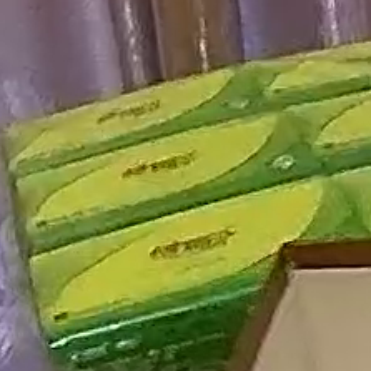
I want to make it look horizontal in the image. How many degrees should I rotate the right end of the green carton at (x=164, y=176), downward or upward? turn it 15° down
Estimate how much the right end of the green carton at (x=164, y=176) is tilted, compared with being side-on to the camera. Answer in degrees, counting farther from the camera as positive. 7
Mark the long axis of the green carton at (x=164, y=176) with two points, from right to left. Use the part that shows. (x=313, y=138) and (x=18, y=219)
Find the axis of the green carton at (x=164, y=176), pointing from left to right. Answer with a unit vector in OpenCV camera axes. x=0.96, y=-0.24, z=0.13
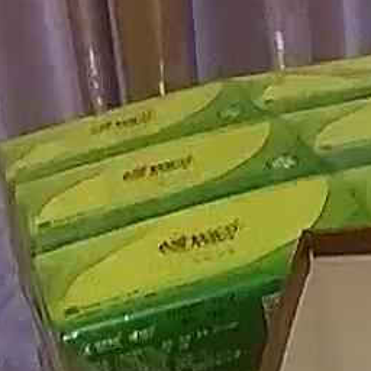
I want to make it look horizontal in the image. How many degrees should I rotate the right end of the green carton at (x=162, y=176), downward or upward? turn it 17° down
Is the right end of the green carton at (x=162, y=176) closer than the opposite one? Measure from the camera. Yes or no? no
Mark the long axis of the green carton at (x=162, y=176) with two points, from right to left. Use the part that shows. (x=312, y=136) and (x=15, y=225)
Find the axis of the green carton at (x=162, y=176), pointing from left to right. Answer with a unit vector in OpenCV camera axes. x=0.94, y=-0.25, z=0.25
